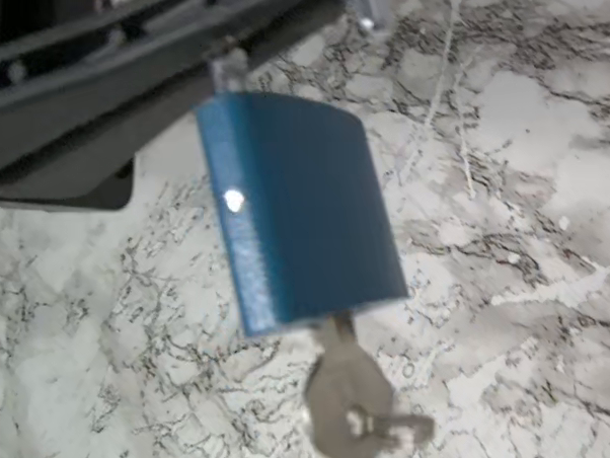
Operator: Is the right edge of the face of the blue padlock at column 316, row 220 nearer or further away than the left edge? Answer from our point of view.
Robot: further away
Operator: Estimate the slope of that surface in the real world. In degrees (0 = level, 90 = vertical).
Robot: 77°
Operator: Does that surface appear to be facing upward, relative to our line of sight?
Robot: yes
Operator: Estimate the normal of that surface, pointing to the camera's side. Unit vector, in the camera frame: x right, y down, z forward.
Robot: [0.62, -0.28, -0.73]
